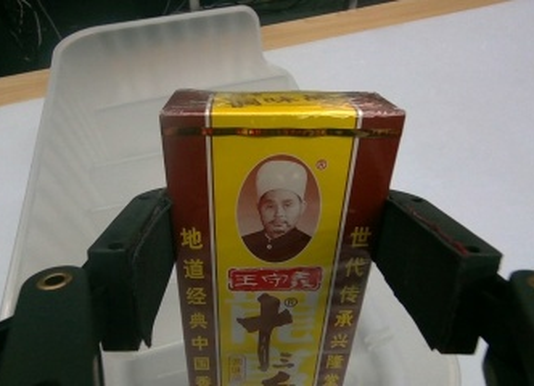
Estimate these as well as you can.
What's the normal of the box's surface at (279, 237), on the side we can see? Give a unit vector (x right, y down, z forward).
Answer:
x=0.09, y=0.37, z=-0.92
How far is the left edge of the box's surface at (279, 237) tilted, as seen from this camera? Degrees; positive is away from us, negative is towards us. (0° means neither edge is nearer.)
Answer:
-7
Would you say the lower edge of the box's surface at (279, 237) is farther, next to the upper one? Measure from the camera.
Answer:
Yes.
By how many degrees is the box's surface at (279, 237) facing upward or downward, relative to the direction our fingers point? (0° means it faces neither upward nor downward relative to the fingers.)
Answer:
5 degrees down.
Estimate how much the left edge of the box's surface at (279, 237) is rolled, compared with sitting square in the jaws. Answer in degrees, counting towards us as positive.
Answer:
1
